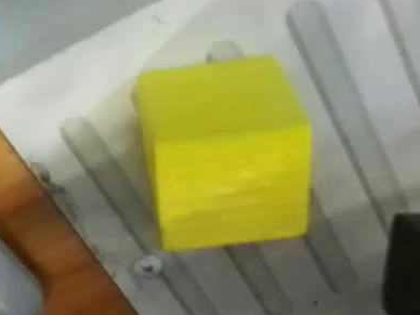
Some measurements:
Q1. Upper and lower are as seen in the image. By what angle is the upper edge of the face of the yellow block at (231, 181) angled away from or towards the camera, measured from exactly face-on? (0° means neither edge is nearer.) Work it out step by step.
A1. Normal (right, down, forward): x=0.11, y=0.56, z=-0.82
Result: towards the camera by 36 degrees

